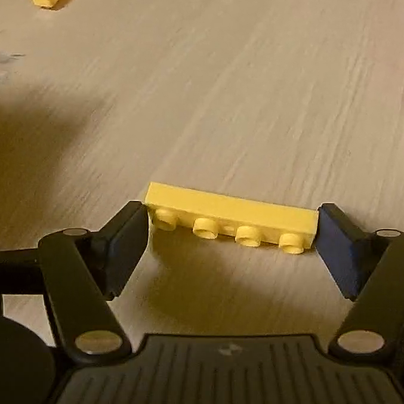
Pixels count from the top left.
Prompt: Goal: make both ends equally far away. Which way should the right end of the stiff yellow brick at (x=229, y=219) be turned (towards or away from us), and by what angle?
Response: turn it away from us by 7°

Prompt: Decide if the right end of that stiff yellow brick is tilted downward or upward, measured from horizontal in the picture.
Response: downward

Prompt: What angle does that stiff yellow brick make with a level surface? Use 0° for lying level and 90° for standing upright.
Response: 1°

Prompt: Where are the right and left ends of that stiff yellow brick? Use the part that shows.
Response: (x=315, y=233) and (x=142, y=203)

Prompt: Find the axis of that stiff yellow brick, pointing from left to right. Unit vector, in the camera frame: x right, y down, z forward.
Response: (0.97, 0.17, -0.19)

